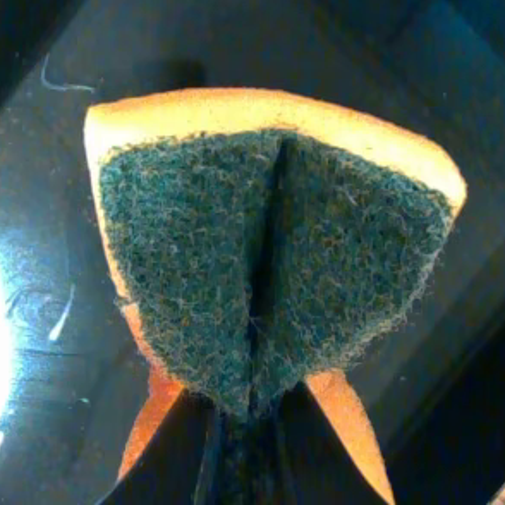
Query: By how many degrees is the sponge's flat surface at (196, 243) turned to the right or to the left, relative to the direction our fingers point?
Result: Right by 4°
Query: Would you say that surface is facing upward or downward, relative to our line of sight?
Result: Down
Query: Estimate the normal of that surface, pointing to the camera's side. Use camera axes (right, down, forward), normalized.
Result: x=0.07, y=0.16, z=-0.98
